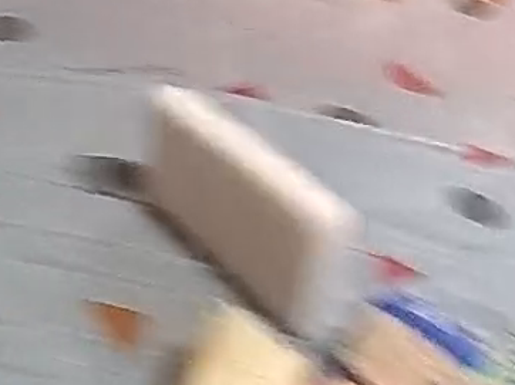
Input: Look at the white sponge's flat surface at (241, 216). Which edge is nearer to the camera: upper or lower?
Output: The upper edge.
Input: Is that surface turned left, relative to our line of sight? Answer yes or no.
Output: Yes.
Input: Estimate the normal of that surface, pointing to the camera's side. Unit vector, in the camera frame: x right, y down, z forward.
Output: [-0.69, 0.33, -0.64]
